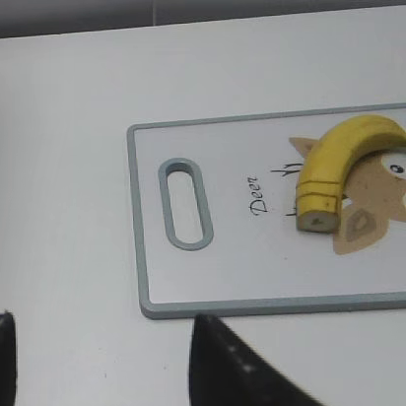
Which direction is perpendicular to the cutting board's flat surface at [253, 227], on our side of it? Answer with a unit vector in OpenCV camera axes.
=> [0.07, -0.66, -0.75]
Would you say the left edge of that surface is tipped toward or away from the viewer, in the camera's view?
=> toward
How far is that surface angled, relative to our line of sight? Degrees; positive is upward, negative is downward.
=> 39
